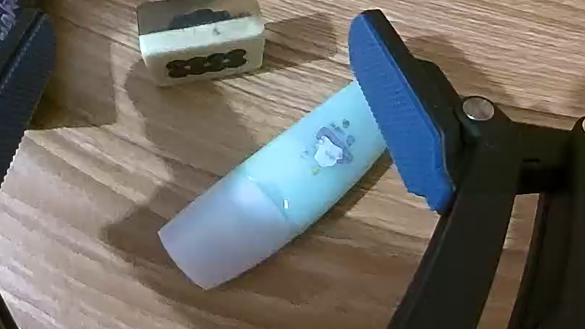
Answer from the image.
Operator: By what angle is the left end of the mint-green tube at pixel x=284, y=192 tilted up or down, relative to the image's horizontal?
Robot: Down by 40°
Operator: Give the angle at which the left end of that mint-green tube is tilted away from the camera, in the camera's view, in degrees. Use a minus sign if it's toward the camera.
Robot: -11
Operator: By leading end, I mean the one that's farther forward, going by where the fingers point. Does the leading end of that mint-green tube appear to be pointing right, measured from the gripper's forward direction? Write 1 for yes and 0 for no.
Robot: 1
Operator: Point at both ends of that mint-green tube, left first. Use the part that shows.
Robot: x=179, y=268 and x=379, y=103
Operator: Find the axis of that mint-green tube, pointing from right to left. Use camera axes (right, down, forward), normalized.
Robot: [-0.72, 0.65, -0.24]
